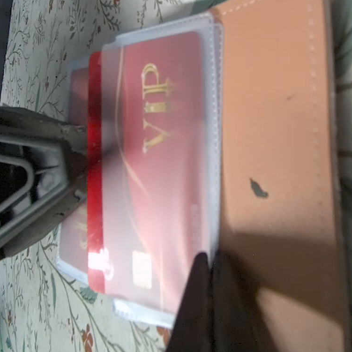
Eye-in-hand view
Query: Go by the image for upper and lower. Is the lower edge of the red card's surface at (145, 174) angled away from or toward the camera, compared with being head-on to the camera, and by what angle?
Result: 8 degrees away.
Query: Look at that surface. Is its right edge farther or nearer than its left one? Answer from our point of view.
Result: Nearer.
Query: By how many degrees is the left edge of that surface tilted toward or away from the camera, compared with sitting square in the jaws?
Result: 40 degrees away.
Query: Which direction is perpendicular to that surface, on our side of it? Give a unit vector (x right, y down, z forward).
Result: (-0.72, 0.10, -0.69)
